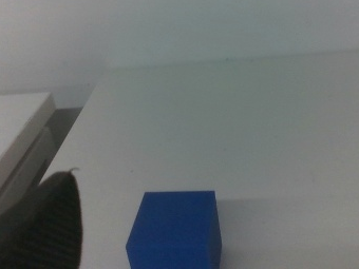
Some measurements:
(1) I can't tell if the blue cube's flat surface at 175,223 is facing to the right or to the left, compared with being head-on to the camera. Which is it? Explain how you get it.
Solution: Normal (right, down, forward): x=-0.15, y=-0.81, z=-0.57
Result: left
